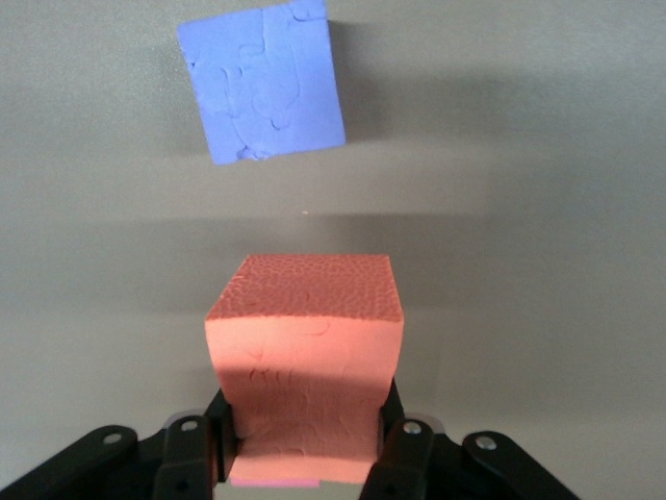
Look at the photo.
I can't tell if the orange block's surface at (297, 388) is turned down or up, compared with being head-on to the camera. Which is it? down
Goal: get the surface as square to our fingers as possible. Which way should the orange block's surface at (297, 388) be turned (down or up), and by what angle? turn it up by 13°
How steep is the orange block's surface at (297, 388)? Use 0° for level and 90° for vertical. 5°
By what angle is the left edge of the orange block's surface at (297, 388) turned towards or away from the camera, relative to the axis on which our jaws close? away from the camera by 1°
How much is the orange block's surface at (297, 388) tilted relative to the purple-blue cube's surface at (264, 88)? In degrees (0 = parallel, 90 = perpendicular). 4°
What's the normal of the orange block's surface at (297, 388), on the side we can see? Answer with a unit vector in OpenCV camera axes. x=-0.02, y=0.30, z=-0.95
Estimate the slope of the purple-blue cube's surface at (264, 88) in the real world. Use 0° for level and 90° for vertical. 2°
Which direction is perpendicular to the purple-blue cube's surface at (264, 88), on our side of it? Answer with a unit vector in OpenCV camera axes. x=0.02, y=0.36, z=-0.93
